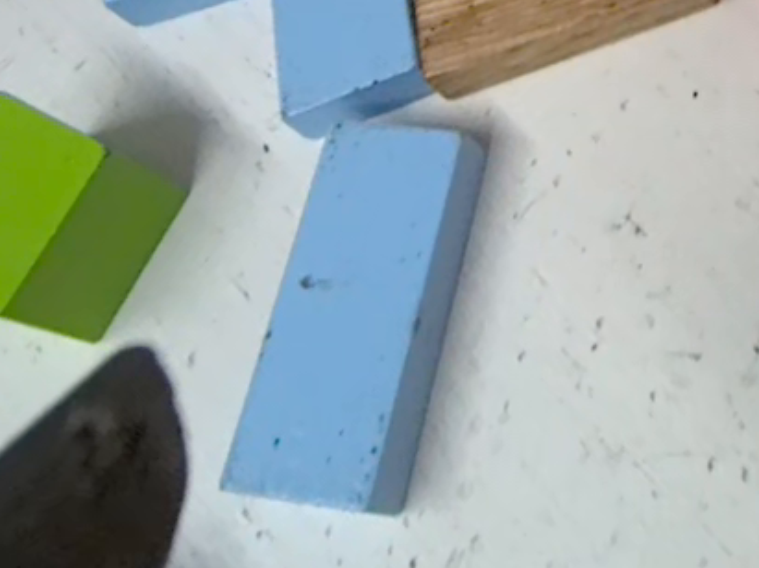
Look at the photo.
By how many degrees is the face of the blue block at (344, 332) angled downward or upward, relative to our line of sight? upward by 12°
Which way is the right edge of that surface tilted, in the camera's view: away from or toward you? toward me
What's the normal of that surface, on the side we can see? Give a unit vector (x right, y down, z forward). x=-0.37, y=-0.22, z=-0.90
